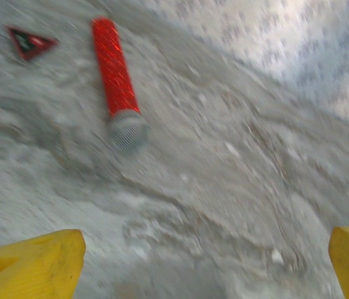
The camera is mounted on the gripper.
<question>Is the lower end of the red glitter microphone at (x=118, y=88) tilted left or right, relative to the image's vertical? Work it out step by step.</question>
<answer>Ends: lower (x=132, y=149); upper (x=101, y=17)
Result: Right</answer>
